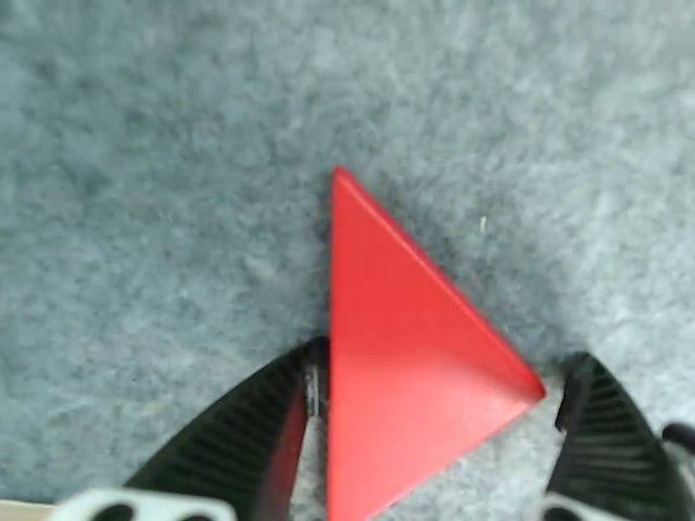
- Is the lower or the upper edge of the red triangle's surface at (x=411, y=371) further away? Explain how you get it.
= Normal (right, down, forward): x=-0.08, y=0.30, z=-0.95
Result: the lower edge
